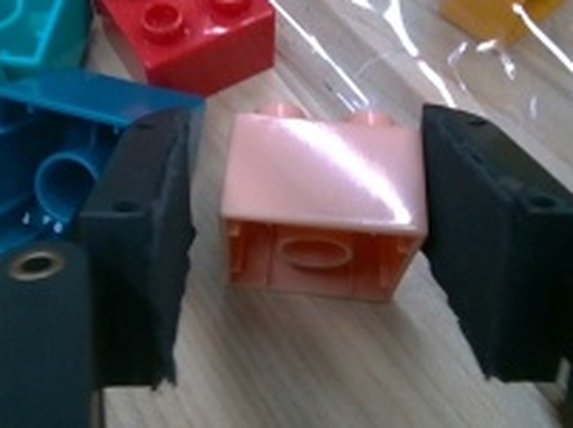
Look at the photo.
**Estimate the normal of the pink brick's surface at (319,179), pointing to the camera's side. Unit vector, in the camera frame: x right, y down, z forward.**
(0.09, -0.51, -0.86)

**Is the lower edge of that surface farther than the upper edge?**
No.

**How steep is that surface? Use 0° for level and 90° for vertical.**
6°.

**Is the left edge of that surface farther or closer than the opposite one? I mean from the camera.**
Closer.

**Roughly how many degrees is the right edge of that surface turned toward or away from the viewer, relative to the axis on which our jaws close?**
2° away from the viewer.

